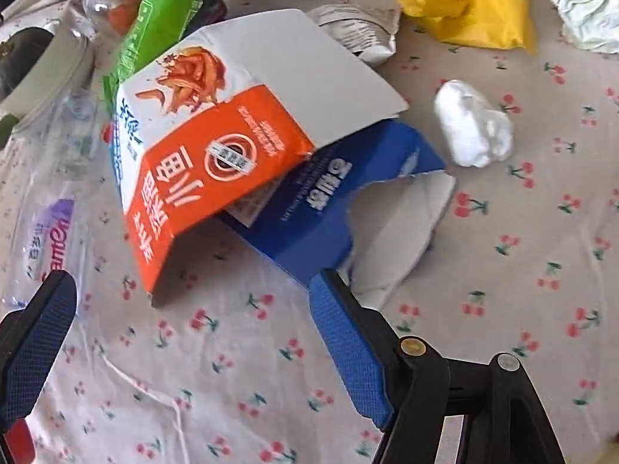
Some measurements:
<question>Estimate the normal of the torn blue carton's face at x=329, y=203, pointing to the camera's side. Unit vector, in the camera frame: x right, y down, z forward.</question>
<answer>(-0.33, -0.29, -0.90)</answer>
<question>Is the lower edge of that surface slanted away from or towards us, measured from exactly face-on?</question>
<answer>towards</answer>
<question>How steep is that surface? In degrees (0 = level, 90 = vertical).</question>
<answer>3 degrees</answer>
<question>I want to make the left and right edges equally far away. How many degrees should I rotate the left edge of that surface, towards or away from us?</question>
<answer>turn it 18 degrees towards us</answer>
